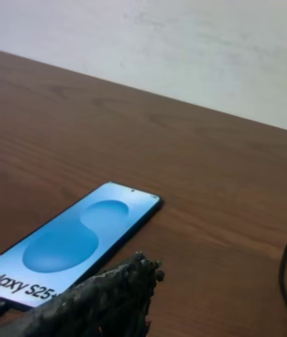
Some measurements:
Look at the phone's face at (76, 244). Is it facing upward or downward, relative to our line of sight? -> Upward.
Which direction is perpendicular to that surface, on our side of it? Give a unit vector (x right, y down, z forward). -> (-0.04, -0.85, -0.53)
